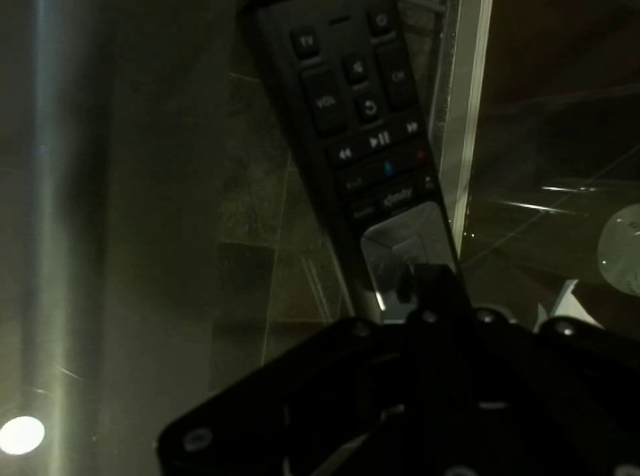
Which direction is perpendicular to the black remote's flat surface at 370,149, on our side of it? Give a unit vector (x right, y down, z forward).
[0.32, 0.15, -0.93]
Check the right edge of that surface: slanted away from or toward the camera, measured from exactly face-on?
Away
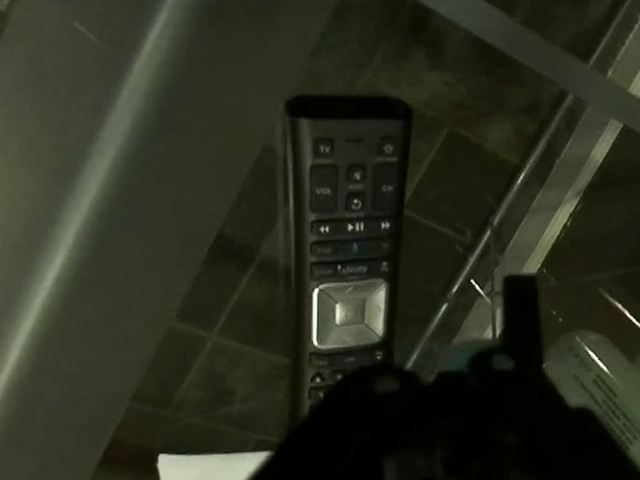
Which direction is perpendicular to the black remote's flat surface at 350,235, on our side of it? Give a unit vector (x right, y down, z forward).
[0.10, 0.39, -0.91]
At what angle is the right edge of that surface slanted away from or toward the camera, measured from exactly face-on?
9 degrees away
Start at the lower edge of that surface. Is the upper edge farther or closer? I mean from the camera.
Closer
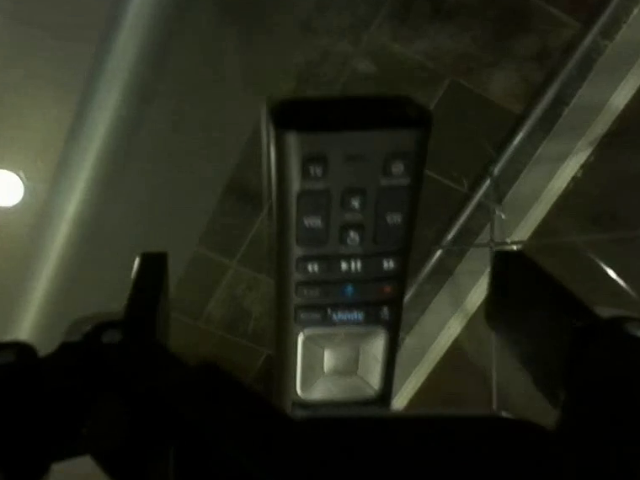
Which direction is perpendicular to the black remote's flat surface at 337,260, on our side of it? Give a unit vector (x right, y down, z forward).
[0.12, 0.49, -0.86]
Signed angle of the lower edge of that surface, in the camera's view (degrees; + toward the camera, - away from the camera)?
-32
